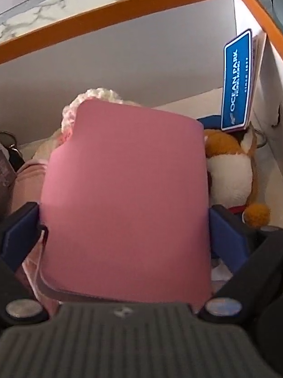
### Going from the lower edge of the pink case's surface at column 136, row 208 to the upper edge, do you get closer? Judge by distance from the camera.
No.

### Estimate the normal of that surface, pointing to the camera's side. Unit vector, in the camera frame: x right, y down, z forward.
x=0.14, y=-0.46, z=-0.88

